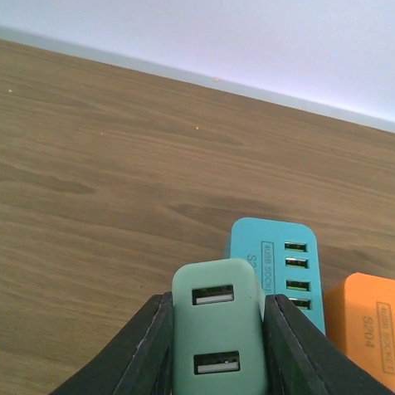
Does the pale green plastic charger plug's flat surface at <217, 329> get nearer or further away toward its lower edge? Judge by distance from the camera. Nearer
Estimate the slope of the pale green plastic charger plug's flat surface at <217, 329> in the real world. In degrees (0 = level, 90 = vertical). 17°
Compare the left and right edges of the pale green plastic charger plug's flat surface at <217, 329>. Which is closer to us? The right edge
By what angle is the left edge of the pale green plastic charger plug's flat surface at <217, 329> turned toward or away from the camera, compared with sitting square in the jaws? 9° away from the camera
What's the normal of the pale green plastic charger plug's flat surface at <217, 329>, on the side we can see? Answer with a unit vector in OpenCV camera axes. (-0.22, -0.50, -0.84)
